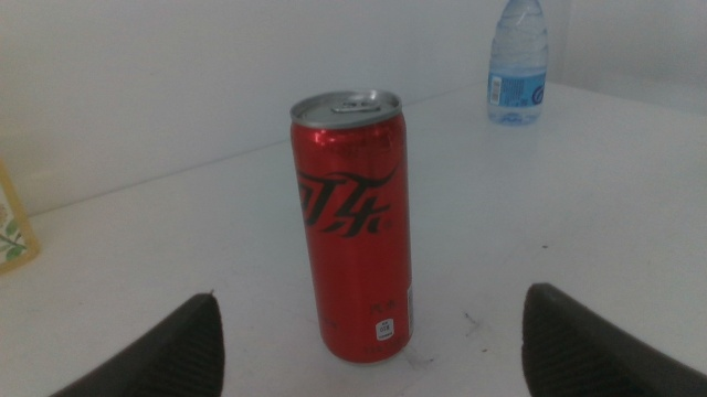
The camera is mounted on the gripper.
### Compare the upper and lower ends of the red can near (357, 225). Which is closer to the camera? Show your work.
Ends: lower (372, 362); upper (342, 91)
Axis, upper to lower (right, down, forward): x=0.10, y=0.87, z=0.49
Result: upper

